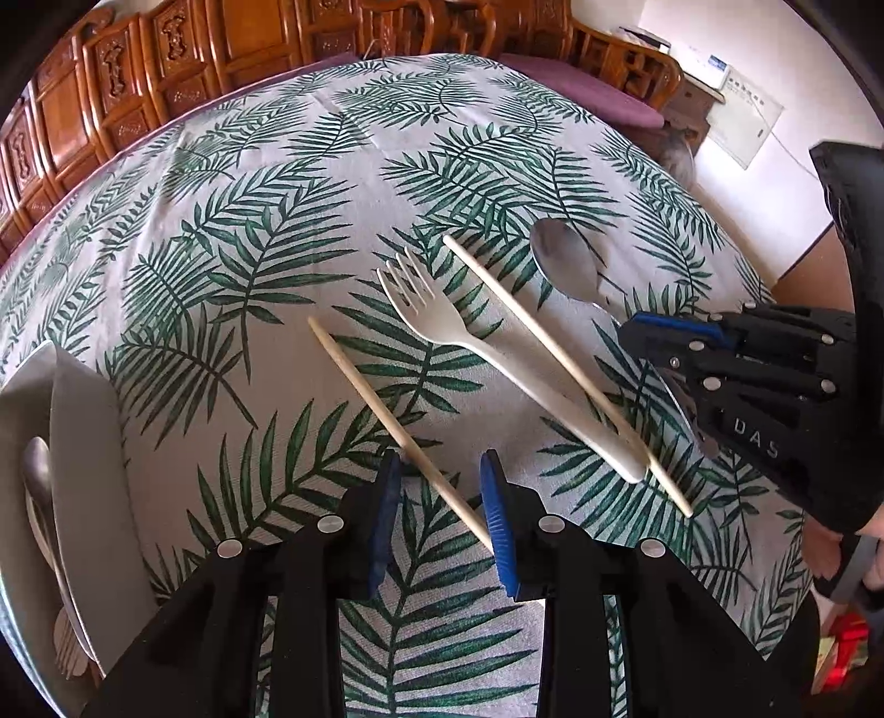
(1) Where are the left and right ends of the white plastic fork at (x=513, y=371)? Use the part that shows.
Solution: (x=374, y=273) and (x=645, y=475)
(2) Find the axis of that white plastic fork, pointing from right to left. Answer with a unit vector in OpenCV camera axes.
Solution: x=-0.77, y=-0.58, z=0.28
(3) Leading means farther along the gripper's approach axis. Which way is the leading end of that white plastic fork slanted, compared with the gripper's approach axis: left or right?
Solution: Left
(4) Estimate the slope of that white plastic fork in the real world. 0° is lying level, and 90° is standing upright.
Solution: 3°
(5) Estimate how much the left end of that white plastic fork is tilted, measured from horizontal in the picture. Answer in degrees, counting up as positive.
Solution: 37
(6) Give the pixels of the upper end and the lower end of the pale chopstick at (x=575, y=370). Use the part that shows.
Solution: (x=442, y=238) and (x=690, y=516)
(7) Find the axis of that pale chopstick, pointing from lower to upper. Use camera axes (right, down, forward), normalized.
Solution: x=-0.62, y=-0.72, z=0.32
